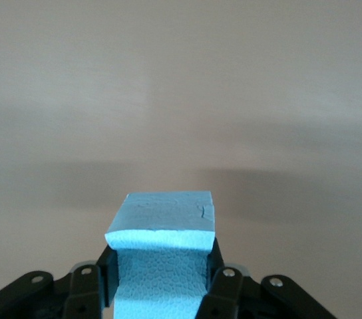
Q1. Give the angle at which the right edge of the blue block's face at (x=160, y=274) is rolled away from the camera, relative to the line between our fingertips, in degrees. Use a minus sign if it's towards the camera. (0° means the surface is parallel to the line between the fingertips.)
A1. -2

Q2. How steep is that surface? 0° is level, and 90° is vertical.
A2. 6°.

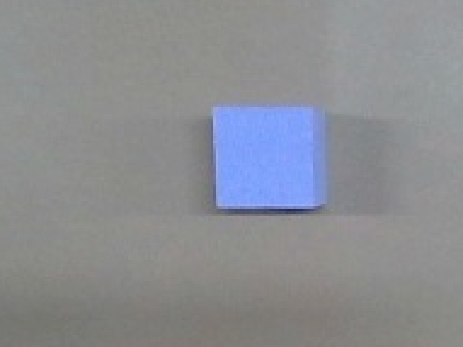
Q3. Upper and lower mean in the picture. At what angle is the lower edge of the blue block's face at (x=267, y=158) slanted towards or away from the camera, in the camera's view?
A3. Away by 2°.

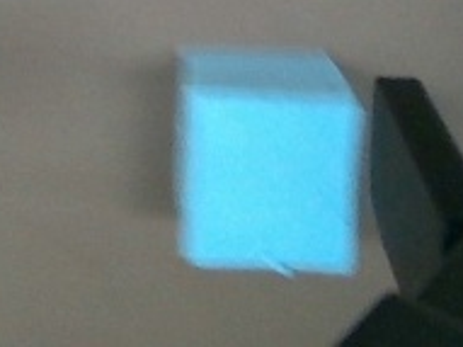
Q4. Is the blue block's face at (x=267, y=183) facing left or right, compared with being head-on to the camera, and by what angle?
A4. Right by 7°.

